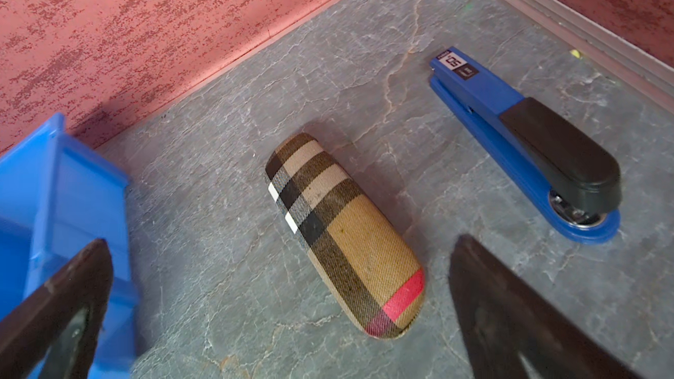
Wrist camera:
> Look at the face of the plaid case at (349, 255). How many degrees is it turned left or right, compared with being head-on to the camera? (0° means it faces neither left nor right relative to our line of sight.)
left by 25 deg
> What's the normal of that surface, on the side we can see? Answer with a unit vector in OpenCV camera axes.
(-0.45, -0.18, -0.88)
